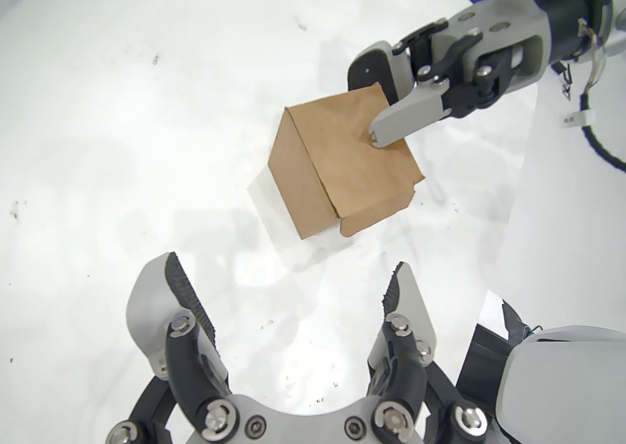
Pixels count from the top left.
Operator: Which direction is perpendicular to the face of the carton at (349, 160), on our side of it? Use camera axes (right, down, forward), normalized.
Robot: (0.29, -0.27, -0.92)
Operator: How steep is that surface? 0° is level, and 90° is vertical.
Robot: 3°.
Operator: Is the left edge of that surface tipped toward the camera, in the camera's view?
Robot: Yes.
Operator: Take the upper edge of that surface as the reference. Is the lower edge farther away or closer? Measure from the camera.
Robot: Closer.
